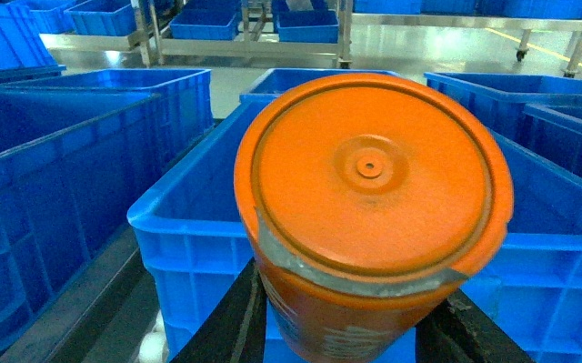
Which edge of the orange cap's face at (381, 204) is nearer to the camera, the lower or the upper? Lower.
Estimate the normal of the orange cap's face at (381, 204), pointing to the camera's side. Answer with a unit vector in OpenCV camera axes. x=-0.02, y=-0.35, z=-0.94
